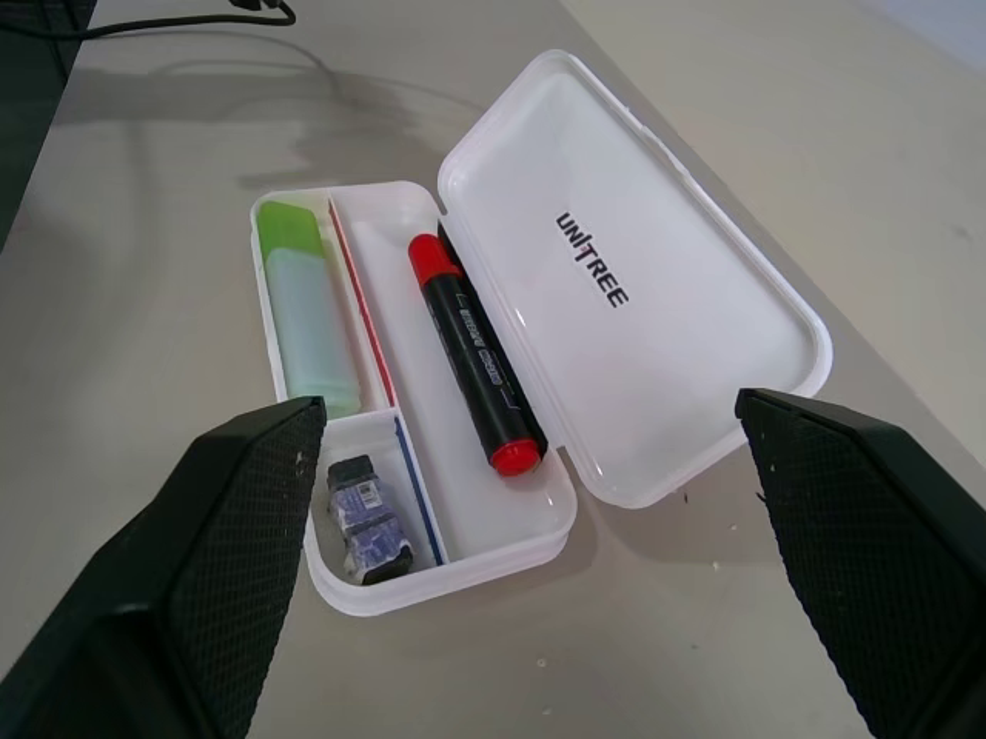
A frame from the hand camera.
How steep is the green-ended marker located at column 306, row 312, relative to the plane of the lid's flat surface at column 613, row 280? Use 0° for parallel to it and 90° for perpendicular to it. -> 2 deg
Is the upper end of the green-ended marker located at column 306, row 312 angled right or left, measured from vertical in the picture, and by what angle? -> 13 deg left
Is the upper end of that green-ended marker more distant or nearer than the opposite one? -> more distant
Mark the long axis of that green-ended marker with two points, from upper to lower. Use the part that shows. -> column 280, row 199 and column 331, row 419
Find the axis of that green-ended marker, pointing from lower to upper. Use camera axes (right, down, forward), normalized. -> [-0.33, -0.80, 0.50]
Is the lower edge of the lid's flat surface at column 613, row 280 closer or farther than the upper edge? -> closer
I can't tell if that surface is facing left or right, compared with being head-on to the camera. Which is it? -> left
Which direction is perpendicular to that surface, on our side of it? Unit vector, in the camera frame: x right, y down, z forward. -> [-0.65, -0.22, -0.73]
